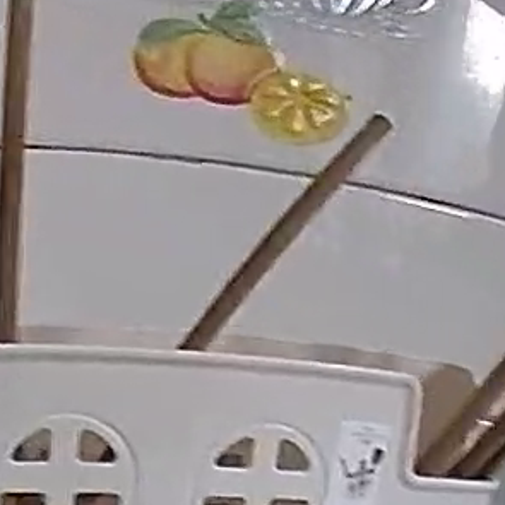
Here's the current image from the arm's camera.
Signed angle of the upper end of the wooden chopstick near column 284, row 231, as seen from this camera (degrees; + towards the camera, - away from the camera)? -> -3
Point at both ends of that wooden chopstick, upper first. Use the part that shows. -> column 387, row 117 and column 186, row 352
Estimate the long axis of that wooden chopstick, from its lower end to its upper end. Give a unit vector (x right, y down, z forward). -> x=0.60, y=-0.80, z=0.03
